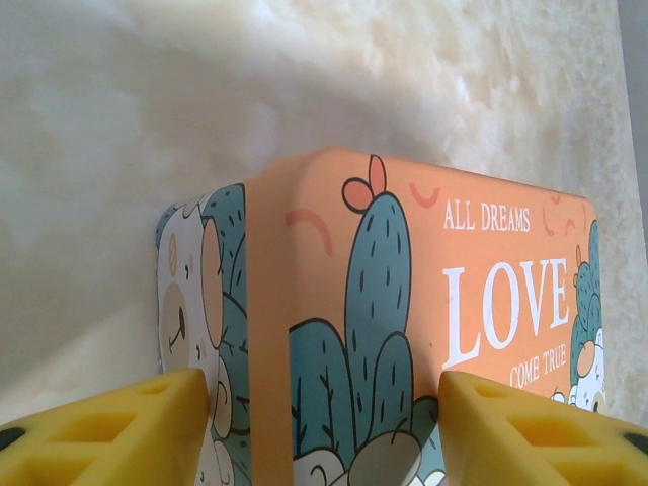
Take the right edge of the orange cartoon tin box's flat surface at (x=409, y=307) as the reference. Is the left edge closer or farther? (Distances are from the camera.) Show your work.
Normal (right, down, forward): (0.66, -0.04, -0.75)
Result: closer
